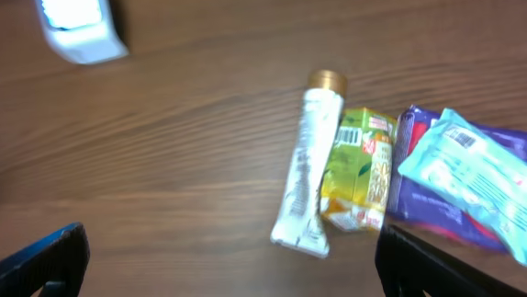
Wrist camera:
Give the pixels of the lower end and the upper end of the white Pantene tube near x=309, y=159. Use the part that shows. x=288, y=248 and x=331, y=71
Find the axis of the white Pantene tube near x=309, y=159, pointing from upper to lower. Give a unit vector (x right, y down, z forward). x=-0.25, y=0.97, z=-0.05
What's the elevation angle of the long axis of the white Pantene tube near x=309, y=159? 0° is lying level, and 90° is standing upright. 4 deg
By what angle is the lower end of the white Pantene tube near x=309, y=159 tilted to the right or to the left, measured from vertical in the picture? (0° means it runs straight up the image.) 14 deg left
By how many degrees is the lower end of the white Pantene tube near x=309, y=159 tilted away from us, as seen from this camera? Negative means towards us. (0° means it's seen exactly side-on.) -3
